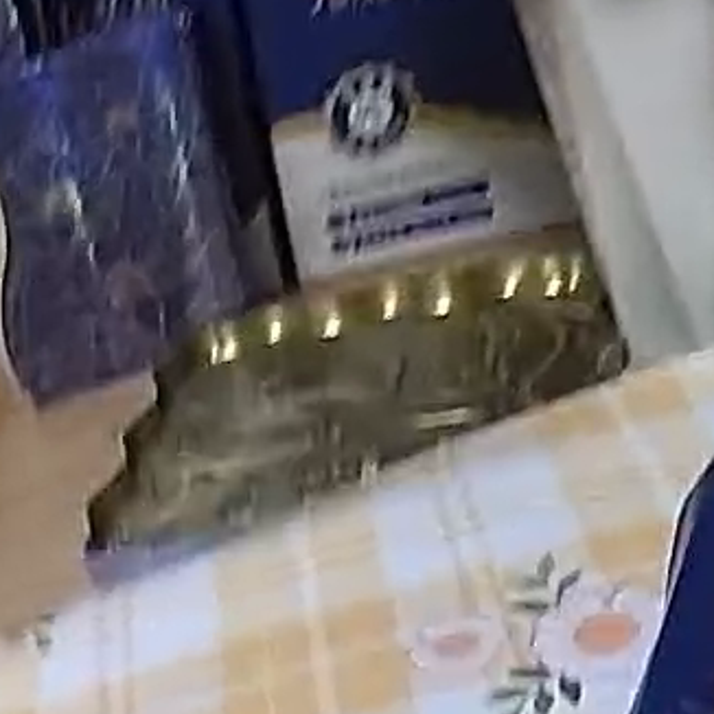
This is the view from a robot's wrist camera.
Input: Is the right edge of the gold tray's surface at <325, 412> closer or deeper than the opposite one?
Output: closer
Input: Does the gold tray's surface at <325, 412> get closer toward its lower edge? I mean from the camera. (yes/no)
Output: yes
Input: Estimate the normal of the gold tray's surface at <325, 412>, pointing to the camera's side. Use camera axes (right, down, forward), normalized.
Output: (-0.20, -0.92, -0.35)
